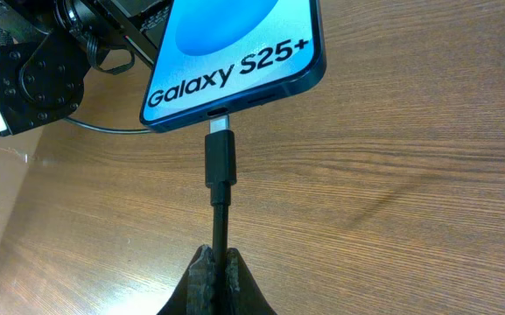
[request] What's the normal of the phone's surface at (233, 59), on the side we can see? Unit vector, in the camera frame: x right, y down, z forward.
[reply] [-0.43, -0.40, -0.81]
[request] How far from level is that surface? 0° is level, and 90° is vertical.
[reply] 5°.
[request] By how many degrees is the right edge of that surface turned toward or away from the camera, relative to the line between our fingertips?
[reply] Toward by 31°.
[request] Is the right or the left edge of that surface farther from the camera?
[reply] Left.
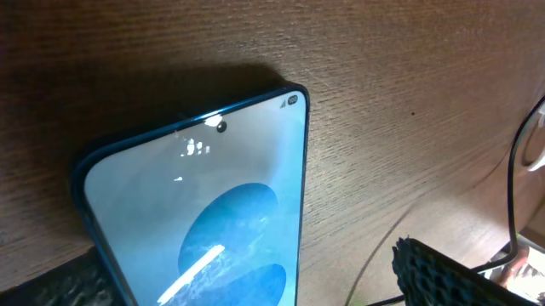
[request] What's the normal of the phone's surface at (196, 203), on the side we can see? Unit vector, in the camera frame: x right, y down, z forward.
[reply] [0.61, 0.37, -0.71]
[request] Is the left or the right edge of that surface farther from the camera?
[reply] Right.
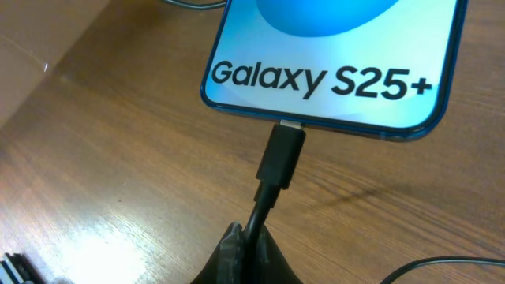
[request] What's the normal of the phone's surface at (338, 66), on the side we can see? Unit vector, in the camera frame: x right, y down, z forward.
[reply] [-0.40, -0.21, -0.89]
